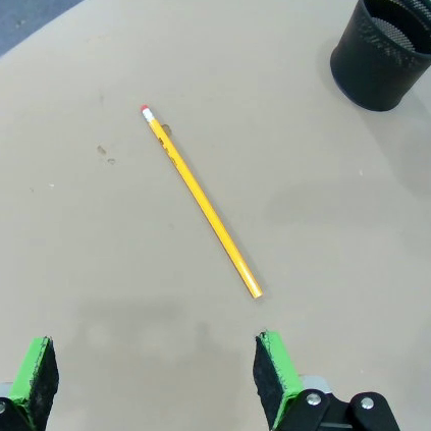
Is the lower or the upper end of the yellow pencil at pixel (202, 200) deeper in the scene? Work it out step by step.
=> Ends: upper (142, 106); lower (258, 297)
Axis, lower to upper (right, down, forward): (-0.51, -0.85, 0.14)
Result: upper
